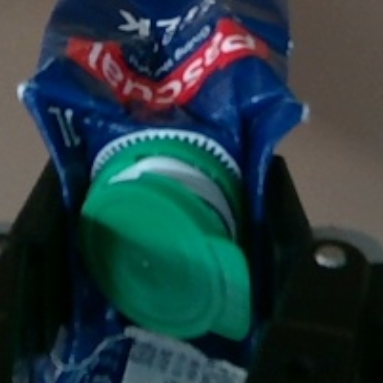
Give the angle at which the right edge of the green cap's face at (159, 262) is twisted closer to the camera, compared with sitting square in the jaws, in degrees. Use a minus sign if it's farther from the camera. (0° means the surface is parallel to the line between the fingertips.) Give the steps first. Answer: Normal (right, down, forward): x=-0.31, y=0.38, z=-0.87
Line between the fingertips: x=1.00, y=-0.01, z=-0.04
Result: 16
